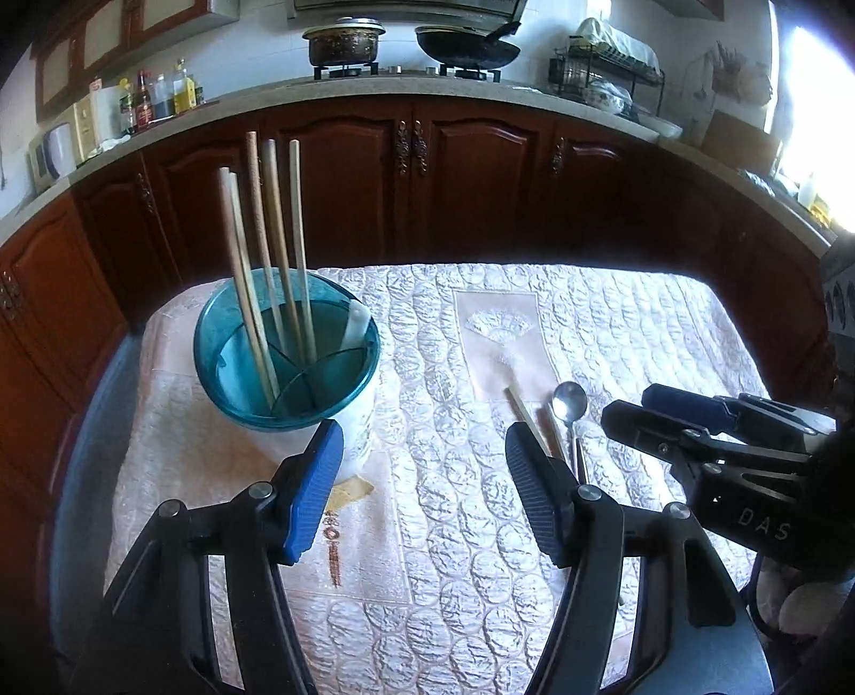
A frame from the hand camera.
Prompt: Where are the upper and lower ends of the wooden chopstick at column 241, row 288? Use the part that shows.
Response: column 224, row 167 and column 274, row 407

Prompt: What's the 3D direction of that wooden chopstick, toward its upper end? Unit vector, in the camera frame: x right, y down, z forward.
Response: x=-0.15, y=-0.94, z=-0.29

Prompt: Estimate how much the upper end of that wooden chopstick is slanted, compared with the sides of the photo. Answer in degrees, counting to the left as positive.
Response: 12

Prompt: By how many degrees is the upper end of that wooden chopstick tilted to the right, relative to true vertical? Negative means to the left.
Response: 7

